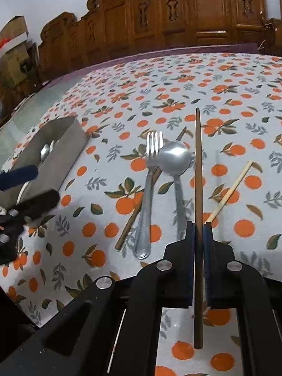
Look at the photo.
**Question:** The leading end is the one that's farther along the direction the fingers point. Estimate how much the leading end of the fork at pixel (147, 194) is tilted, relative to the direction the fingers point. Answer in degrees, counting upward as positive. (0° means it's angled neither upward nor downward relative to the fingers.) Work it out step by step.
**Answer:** Ends: upper (156, 130); lower (142, 259)
Axis, lower to upper (right, down, forward): [0.12, -0.83, 0.55]
Fingers: [0.28, -0.29, 0.91]
Result: 39

